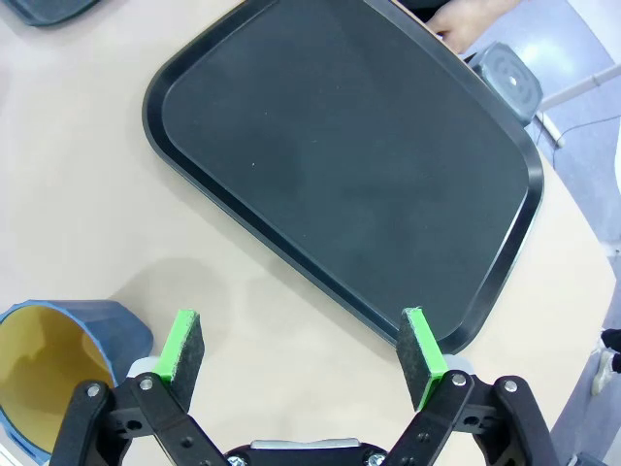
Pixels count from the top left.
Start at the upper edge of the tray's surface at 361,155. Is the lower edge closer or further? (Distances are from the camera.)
Closer.
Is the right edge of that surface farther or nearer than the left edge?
Farther.
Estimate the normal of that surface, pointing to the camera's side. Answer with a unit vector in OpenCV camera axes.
[0.24, -0.09, -0.97]
